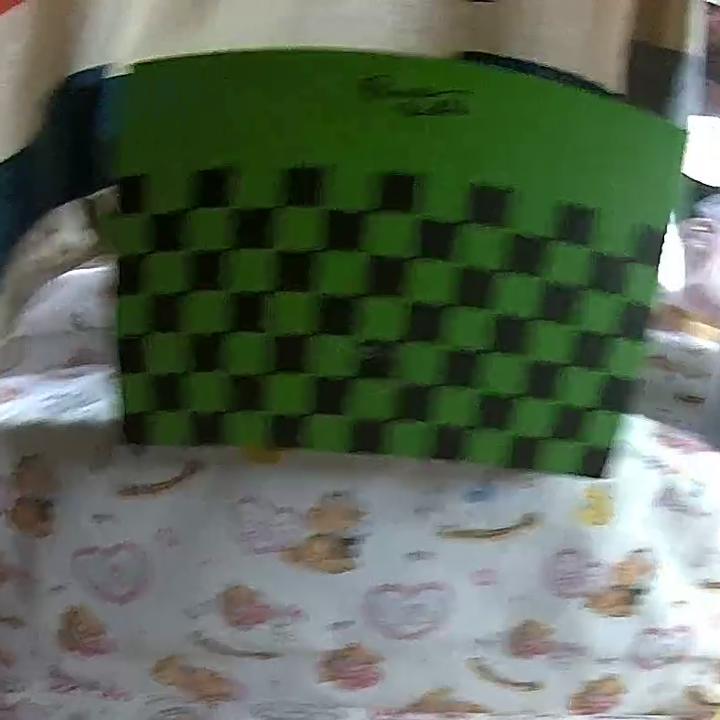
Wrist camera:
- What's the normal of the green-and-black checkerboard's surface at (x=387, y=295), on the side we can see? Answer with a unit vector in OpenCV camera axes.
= [-0.01, 0.25, -0.97]
